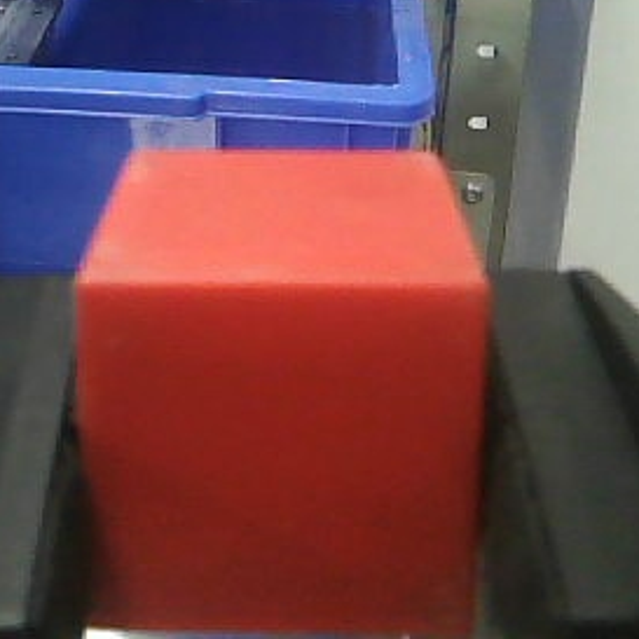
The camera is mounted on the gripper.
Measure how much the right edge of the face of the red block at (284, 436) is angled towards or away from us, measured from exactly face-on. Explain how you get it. Normal (right, down, forward): (0.10, 0.61, -0.79)
Result: 6 degrees away from us
